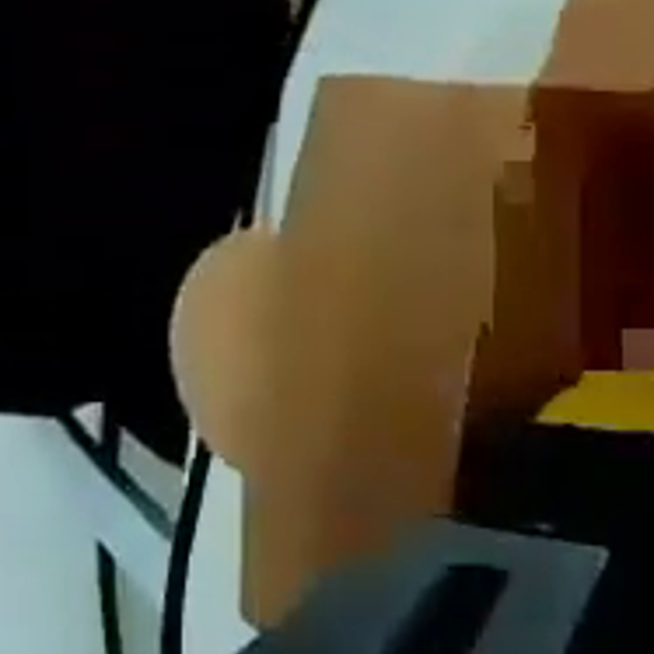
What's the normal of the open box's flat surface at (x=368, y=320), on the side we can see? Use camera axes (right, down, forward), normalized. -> x=-0.72, y=-0.11, z=-0.69
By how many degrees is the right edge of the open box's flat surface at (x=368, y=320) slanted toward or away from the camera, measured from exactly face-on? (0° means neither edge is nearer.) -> Toward by 43°.
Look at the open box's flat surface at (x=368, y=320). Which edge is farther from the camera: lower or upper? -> Upper.
